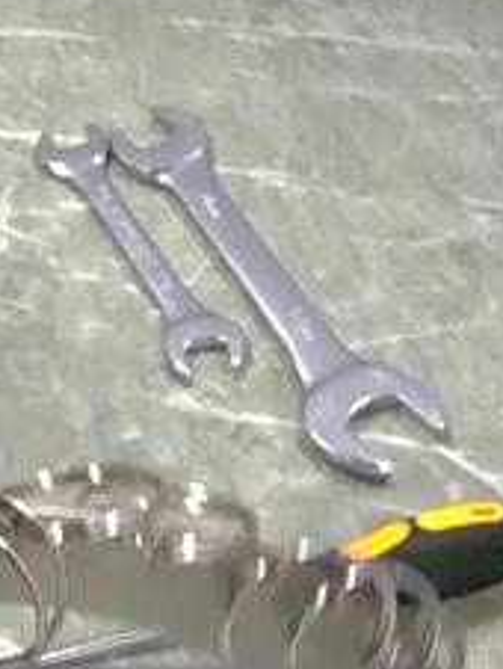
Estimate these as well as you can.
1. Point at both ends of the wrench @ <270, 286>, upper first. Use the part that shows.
<144, 112> and <401, 468>
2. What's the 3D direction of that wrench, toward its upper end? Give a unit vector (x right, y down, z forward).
(-0.44, -0.68, 0.59)
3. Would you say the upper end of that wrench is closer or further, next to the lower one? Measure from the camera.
further
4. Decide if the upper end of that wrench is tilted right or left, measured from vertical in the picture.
left
